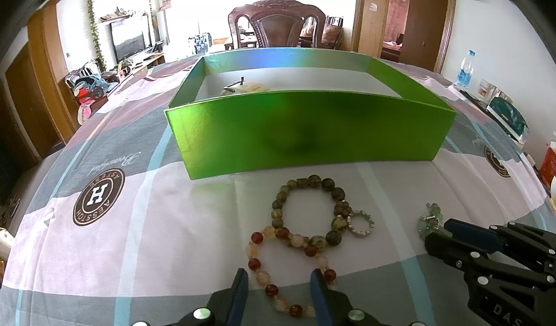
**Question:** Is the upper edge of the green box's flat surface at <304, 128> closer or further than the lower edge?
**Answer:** Closer

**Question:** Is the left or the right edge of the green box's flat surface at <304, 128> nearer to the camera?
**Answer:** The left edge

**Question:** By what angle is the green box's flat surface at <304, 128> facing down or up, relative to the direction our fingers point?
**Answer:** Down by 41 deg

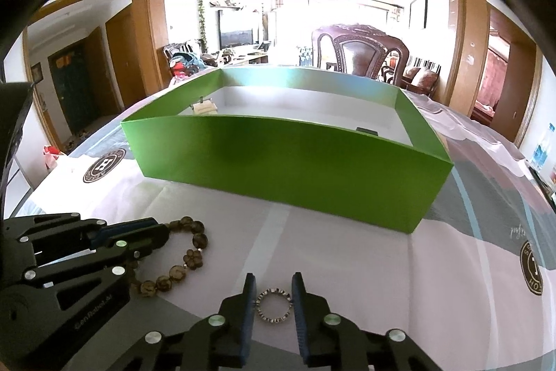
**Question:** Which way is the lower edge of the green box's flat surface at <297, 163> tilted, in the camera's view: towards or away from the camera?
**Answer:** Away from the camera

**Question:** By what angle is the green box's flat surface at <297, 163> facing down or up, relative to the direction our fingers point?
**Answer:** Down by 38 deg

